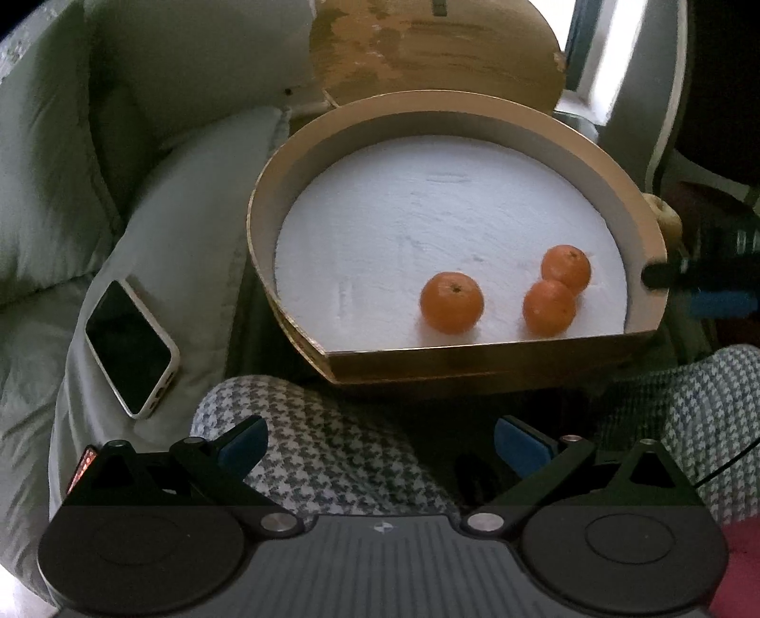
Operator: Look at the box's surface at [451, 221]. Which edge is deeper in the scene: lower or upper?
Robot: Upper
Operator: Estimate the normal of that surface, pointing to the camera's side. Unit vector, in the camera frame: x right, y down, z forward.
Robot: (-0.05, -0.50, -0.87)
